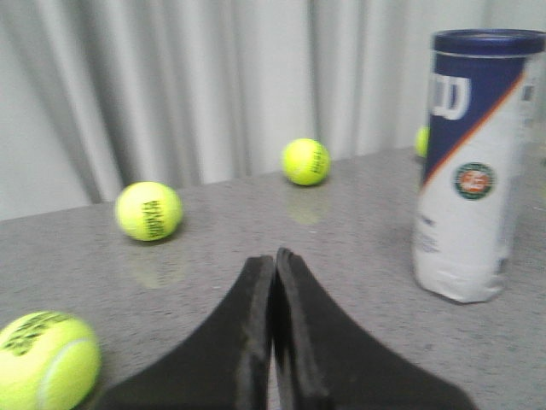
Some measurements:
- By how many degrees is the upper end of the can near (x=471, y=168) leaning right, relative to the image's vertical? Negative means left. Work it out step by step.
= Ends: upper (x=488, y=29); lower (x=455, y=301)
Result: 7
